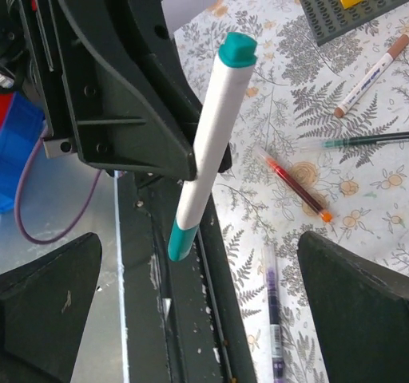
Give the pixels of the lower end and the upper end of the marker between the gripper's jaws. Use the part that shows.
[175, 261] and [243, 34]
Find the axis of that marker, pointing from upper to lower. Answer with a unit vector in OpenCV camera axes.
(-0.22, 0.68, 0.70)
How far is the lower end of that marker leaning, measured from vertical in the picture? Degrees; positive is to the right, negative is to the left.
-17
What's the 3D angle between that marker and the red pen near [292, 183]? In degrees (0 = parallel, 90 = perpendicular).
81 degrees.
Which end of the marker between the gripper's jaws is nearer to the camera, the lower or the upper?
The upper end.
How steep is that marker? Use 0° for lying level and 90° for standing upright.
45 degrees.
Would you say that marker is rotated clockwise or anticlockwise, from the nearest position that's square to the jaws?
Clockwise.
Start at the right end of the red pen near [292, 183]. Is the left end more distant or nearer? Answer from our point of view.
More distant.
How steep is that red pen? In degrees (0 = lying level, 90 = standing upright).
0 degrees.
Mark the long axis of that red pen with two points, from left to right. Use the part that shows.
[254, 147] and [331, 220]
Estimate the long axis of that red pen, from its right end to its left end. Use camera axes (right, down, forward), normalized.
(-0.44, -0.60, 0.67)
